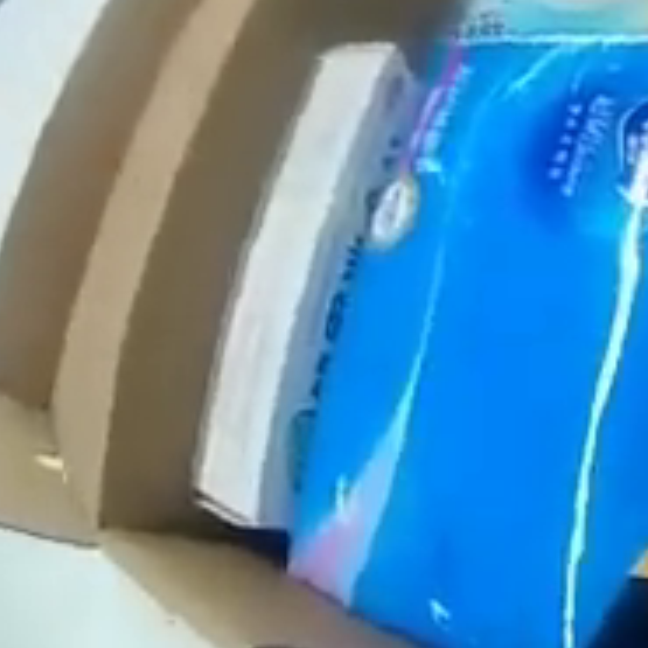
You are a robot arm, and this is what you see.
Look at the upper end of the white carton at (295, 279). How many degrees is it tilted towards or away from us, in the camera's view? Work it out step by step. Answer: Ends: upper (390, 45); lower (236, 523)
Axis, lower to upper (right, down, forward): [0.33, -0.94, 0.07]
Result: 7 degrees away.
